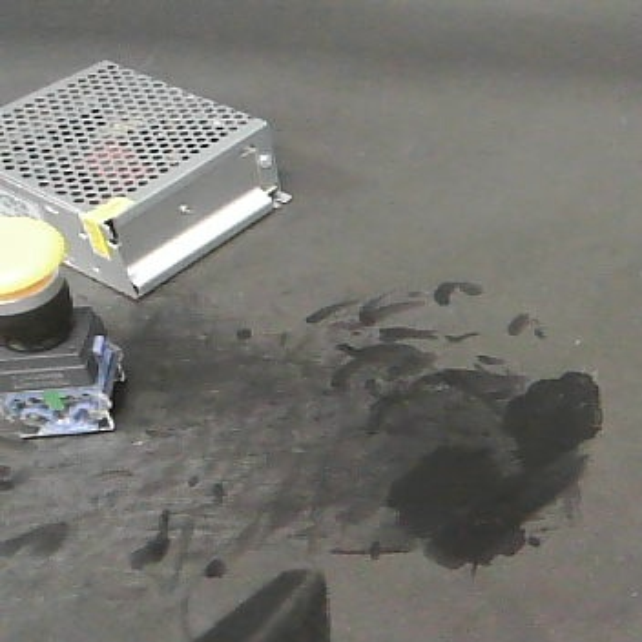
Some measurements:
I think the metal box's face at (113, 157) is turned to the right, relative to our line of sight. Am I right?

No.

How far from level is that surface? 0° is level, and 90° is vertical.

1°.

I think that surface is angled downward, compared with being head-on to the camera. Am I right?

No.

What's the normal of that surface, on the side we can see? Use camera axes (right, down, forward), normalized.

[-0.12, -0.75, -0.65]

